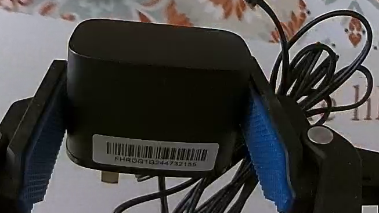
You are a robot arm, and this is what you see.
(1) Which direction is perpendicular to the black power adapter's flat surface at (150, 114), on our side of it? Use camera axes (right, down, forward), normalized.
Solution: [0.10, 0.52, -0.85]
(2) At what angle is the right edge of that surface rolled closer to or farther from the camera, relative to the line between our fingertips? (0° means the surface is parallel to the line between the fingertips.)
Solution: 0°
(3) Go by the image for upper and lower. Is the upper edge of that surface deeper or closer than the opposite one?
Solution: Closer
